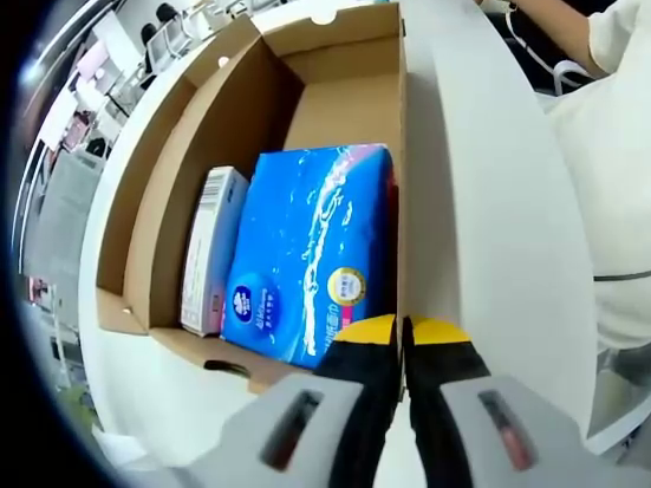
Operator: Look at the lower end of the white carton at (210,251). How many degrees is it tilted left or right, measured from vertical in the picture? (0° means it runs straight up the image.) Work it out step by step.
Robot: Ends: lower (202,337); upper (232,166)
Result: left by 10 degrees
